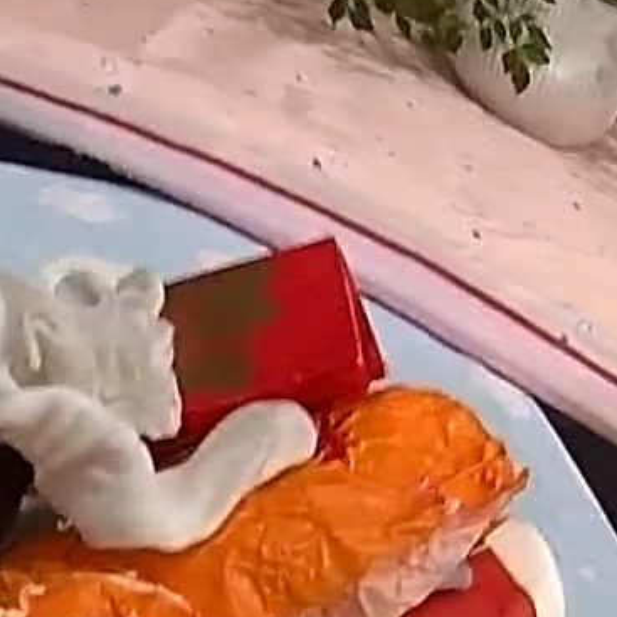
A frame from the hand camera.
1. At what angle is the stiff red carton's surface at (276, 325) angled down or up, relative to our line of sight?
45 degrees up
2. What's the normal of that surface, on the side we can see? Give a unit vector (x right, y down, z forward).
[-0.22, -0.70, -0.68]
